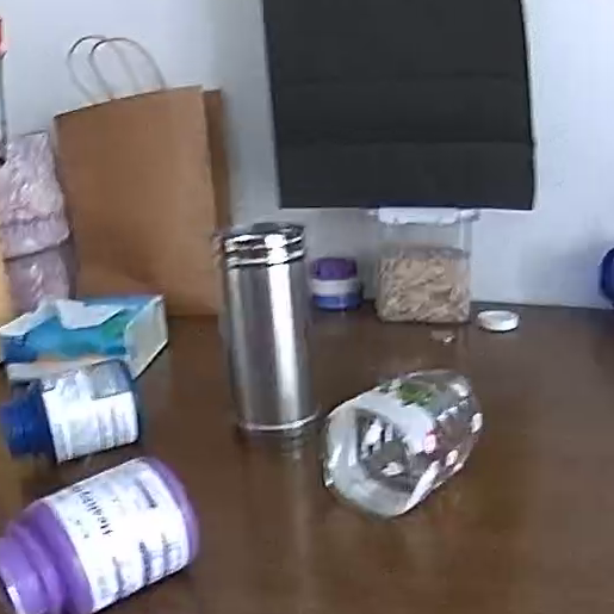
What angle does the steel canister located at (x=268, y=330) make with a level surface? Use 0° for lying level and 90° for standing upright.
89°.
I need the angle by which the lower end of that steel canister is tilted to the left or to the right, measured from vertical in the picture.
To the right by 4°.
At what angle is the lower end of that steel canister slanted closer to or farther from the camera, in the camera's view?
Farther from the camera by 18°.
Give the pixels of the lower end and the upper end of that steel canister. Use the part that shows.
(x=276, y=437) and (x=260, y=223)
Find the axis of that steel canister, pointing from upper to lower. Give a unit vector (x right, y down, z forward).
x=0.05, y=0.96, z=0.27
